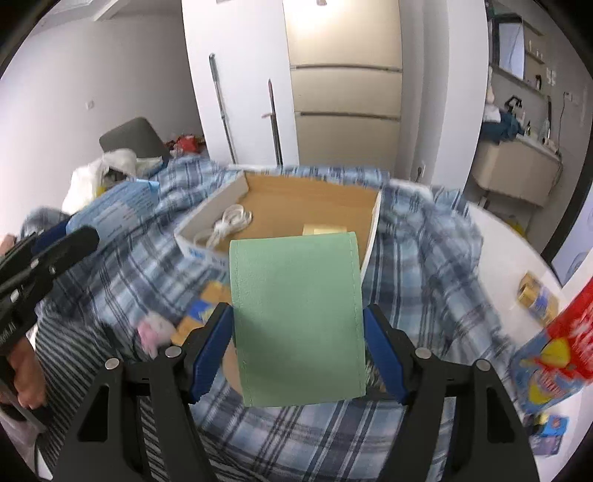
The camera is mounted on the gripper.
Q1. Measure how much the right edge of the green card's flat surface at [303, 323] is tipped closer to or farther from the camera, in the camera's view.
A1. farther from the camera by 3 degrees

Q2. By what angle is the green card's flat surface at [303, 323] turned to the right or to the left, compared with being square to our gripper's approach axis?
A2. to the right by 1 degree

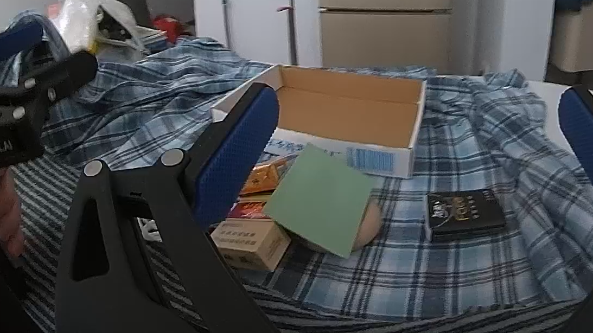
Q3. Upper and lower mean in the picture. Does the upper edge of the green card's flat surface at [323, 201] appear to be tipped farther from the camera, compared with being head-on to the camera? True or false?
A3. true

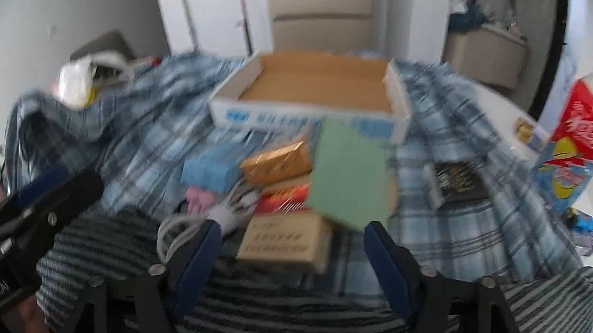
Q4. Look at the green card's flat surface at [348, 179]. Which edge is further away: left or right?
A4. the right edge

